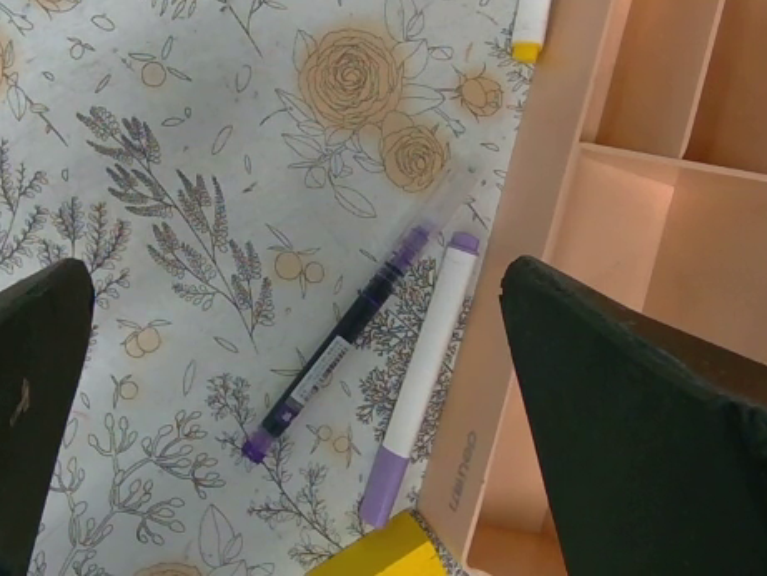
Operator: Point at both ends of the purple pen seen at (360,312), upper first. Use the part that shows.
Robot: (466,169) and (250,460)
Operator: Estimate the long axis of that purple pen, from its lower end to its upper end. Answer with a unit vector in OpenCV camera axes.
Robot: (0.60, -0.80, 0.08)
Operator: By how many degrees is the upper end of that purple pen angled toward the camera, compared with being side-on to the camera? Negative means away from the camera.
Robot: -2
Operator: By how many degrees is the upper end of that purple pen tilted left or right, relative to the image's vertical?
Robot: 37 degrees right
